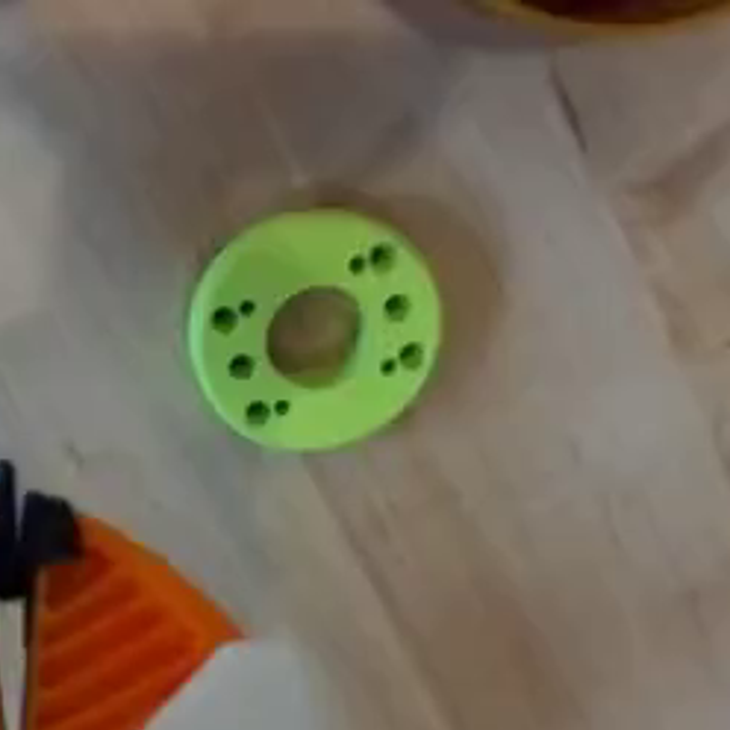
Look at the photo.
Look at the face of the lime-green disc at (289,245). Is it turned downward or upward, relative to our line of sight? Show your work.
Normal (right, down, forward): x=0.30, y=0.24, z=-0.92
Result: Downward.
